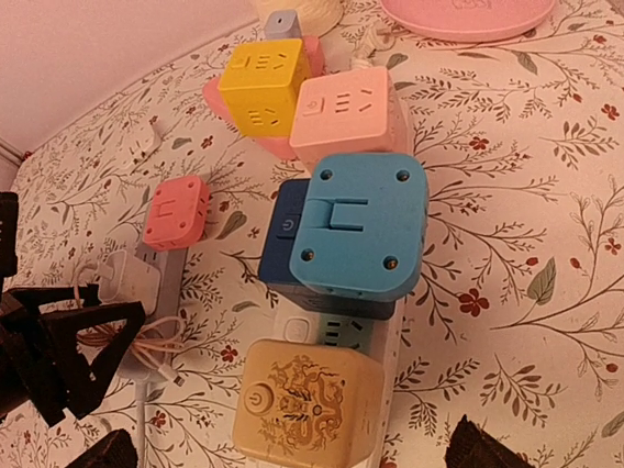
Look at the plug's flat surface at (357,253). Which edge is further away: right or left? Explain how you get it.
Normal (right, down, forward): x=-0.37, y=-0.40, z=-0.84
Result: left
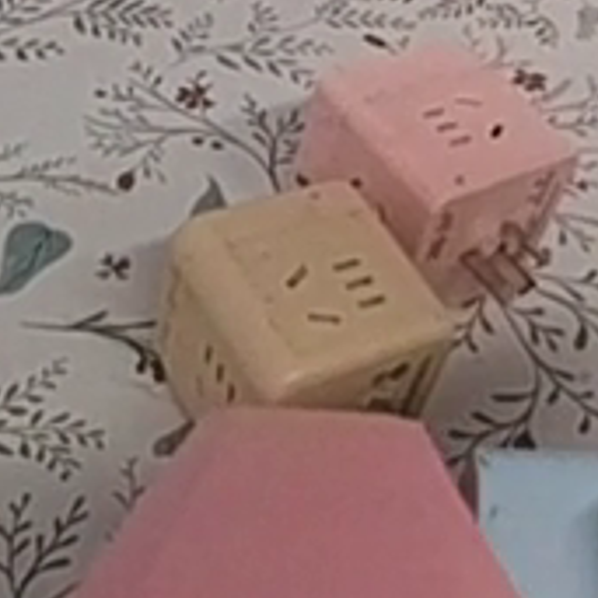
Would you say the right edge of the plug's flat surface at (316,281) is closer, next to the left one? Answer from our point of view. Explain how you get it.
Normal (right, down, forward): x=0.20, y=-0.63, z=-0.75
Result: no
